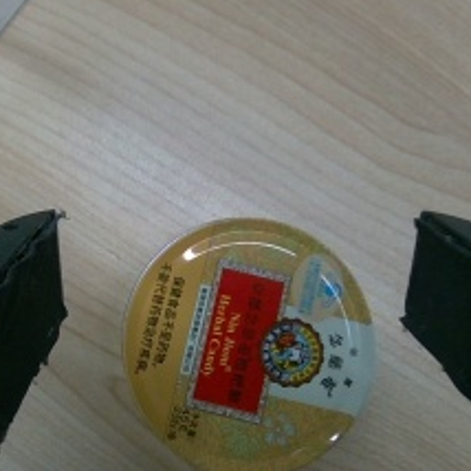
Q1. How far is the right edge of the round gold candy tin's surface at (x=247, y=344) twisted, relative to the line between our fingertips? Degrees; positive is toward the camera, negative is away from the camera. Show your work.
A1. Normal (right, down, forward): [0.12, -0.09, -0.99]
Line between the fingertips: [1.00, 0.00, 0.10]
Result: -2

